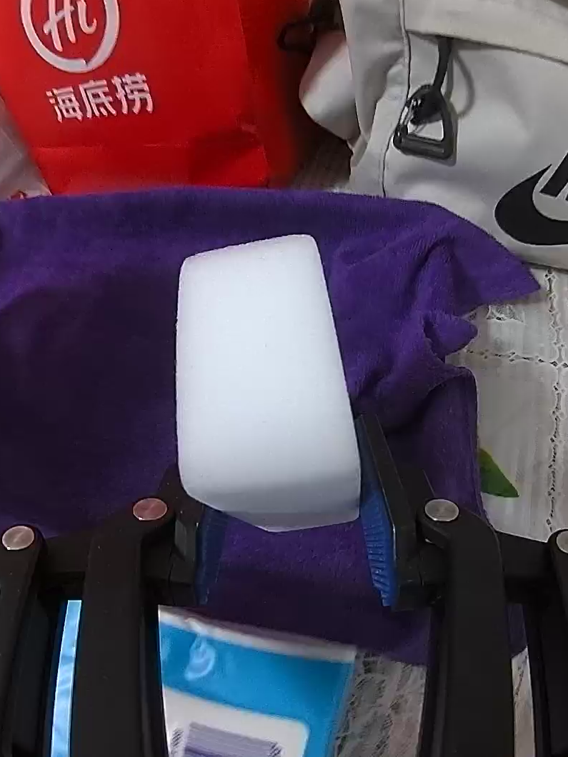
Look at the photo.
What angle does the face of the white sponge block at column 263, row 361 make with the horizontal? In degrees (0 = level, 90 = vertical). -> 3 deg.
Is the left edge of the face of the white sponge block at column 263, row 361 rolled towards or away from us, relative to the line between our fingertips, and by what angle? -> 2 deg away.
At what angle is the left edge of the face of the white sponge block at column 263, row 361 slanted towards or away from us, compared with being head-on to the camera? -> 6 deg away.
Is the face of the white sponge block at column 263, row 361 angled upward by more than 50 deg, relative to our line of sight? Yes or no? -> No.
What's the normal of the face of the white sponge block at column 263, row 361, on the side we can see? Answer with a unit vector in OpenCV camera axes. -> [-0.05, -0.47, -0.88]
